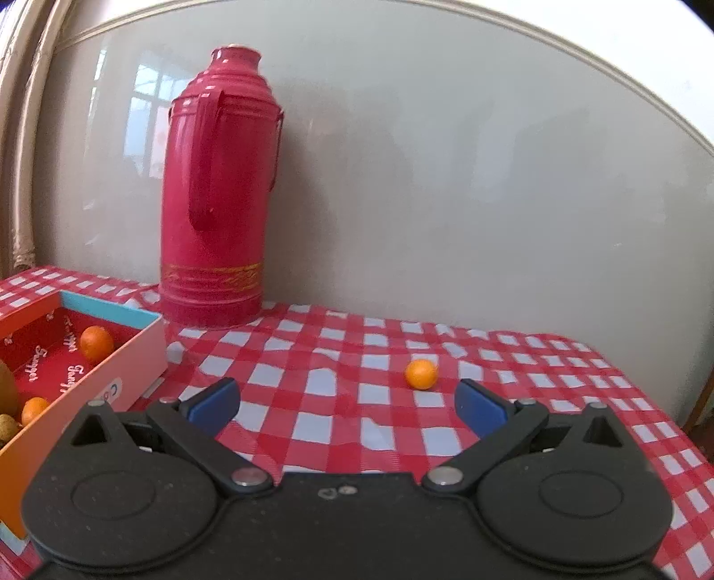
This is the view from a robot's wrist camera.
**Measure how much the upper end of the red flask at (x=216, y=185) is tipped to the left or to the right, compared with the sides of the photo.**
To the right by 6°

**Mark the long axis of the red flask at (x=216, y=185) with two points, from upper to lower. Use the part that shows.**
(x=239, y=46) and (x=211, y=327)

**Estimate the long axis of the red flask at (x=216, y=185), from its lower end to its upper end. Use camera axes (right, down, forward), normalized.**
x=0.16, y=-0.93, z=-0.33

